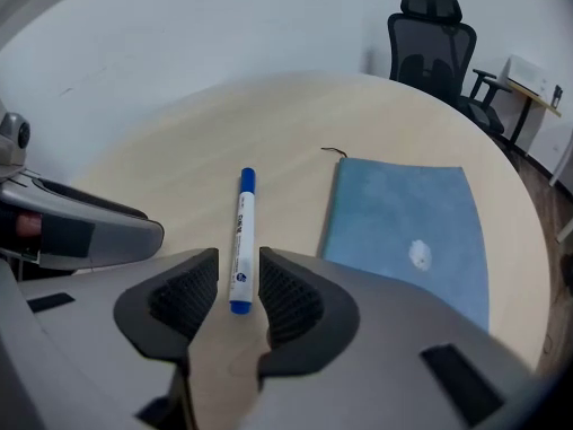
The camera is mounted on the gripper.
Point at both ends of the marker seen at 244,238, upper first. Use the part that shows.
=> 247,168 and 239,314
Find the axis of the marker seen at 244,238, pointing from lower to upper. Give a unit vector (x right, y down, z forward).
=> (-0.11, -0.86, 0.51)
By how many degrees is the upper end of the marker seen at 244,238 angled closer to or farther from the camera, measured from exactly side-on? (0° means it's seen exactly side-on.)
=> Farther by 28 degrees.
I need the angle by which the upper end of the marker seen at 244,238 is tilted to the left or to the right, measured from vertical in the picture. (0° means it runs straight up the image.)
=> Right by 3 degrees.
